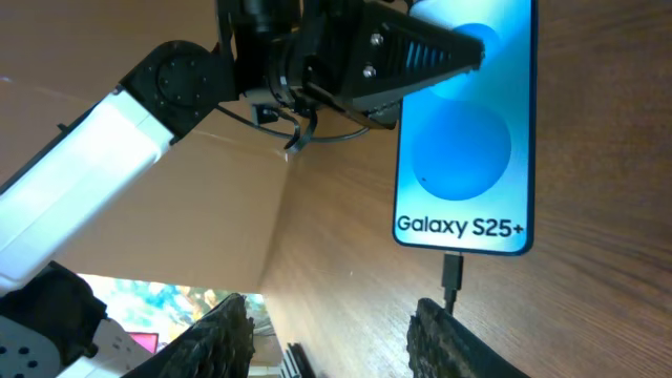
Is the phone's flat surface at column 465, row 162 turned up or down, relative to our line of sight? up
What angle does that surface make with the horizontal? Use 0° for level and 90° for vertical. 27 deg
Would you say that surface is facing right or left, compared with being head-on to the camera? left
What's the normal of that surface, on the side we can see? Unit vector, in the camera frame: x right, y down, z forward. x=-0.61, y=-0.14, z=-0.78
